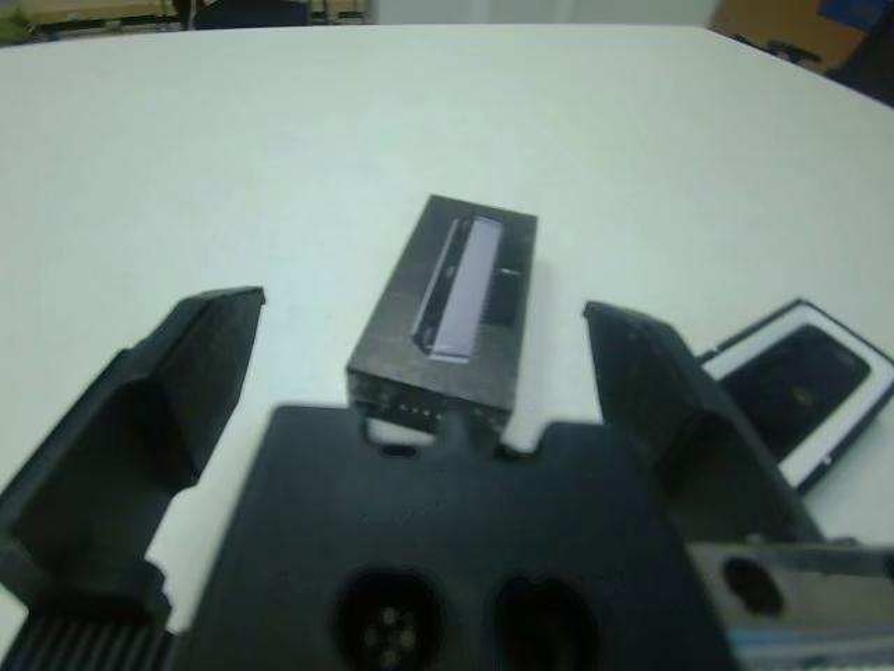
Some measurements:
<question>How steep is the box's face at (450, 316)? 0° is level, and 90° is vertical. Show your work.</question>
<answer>Normal (right, down, forward): x=0.12, y=-0.65, z=-0.75
Up: x=0.13, y=-0.65, z=-0.75
Result: 1°.</answer>
